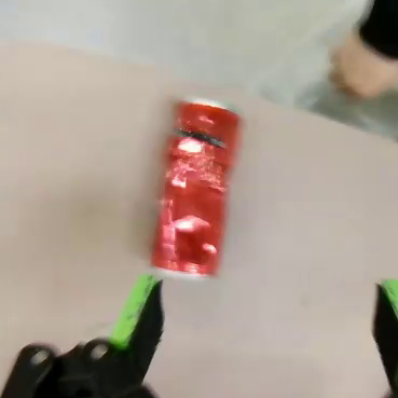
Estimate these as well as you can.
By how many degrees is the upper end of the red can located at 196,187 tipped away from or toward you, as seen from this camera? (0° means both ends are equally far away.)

Away by 7°

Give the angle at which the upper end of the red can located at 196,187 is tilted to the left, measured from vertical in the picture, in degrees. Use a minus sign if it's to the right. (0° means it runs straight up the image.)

-8

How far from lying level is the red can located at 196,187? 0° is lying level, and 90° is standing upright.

3°

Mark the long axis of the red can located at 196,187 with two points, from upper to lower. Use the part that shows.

210,100 and 184,275

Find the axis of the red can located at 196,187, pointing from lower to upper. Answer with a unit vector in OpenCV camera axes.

[0.14, -0.99, 0.08]

